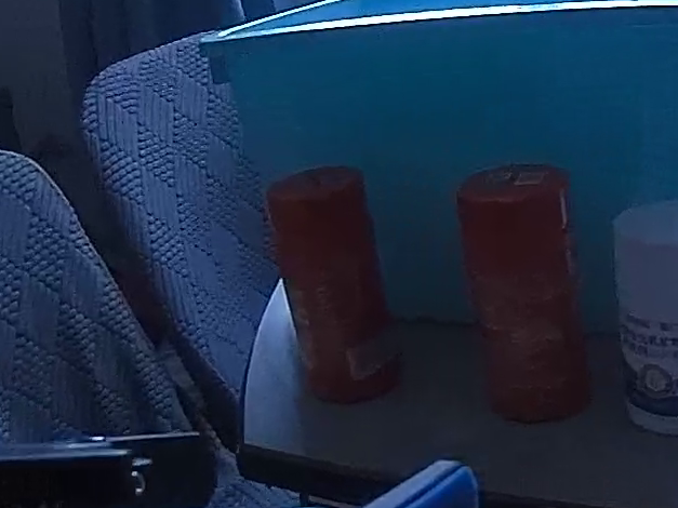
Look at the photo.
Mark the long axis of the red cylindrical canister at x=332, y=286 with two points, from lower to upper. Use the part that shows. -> x=361, y=400 and x=310, y=170
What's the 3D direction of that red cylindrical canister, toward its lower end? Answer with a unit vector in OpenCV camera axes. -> (0.20, 0.93, 0.30)
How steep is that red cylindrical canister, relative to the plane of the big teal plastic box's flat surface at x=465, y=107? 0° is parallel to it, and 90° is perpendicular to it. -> 10°
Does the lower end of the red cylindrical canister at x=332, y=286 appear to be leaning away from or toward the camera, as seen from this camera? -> away
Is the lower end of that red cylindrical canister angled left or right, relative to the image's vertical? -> right
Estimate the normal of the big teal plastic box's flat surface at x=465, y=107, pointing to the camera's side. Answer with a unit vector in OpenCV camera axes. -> (-0.47, 0.51, -0.72)
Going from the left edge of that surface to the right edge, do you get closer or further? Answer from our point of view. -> closer
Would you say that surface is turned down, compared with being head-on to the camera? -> yes
